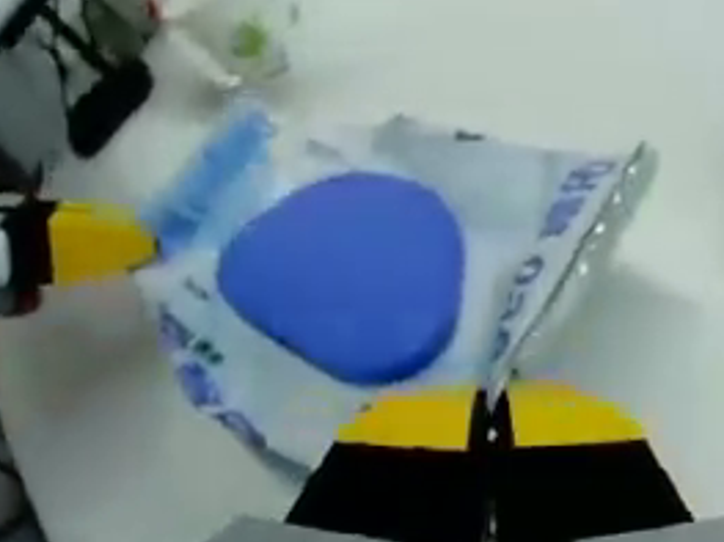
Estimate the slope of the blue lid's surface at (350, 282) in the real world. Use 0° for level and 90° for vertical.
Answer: 3 deg
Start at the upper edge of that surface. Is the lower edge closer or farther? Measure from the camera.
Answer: closer
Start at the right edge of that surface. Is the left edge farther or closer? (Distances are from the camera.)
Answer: farther
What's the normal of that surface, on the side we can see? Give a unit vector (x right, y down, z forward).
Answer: [-0.58, -0.45, -0.68]
